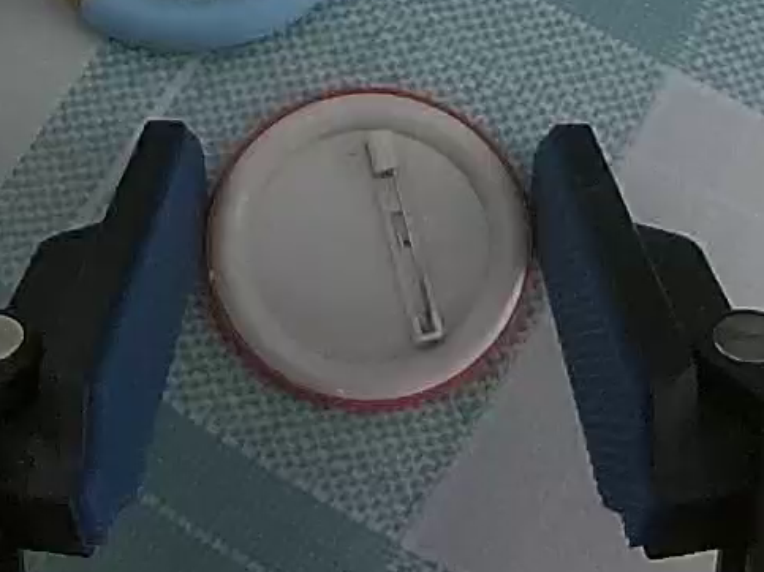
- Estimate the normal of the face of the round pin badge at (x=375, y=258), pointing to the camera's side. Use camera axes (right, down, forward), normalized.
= (0.04, -0.06, -1.00)
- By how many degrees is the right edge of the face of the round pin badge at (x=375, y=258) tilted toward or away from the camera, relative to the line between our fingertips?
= away by 2 degrees
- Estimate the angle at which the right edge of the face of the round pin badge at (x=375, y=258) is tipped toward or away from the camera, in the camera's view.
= away by 2 degrees
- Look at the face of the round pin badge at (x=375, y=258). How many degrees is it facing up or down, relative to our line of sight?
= up by 5 degrees
